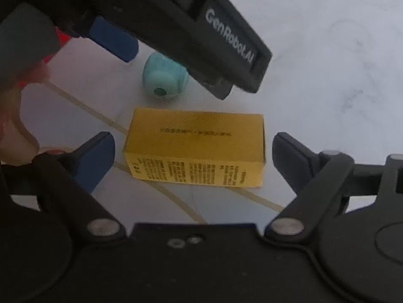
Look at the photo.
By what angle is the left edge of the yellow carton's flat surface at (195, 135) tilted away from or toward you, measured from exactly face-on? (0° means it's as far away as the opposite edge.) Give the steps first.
Normal (right, down, forward): [-0.03, -0.51, -0.86]
Result: 3 degrees away from me
